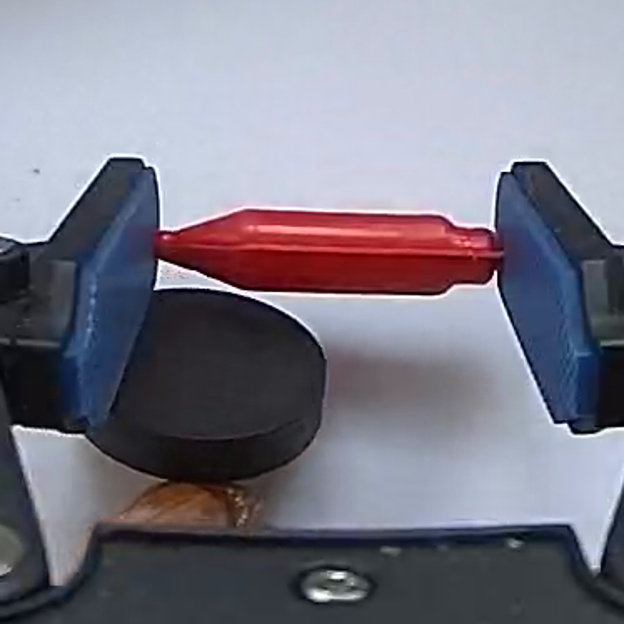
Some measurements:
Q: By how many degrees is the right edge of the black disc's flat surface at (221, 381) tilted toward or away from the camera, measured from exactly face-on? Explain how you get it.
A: Normal (right, down, forward): x=0.14, y=-0.74, z=-0.66
Result: 8° away.
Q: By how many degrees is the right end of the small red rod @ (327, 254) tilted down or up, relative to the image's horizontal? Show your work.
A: Ends: right (499, 257); left (155, 247)
Result: 2° down.
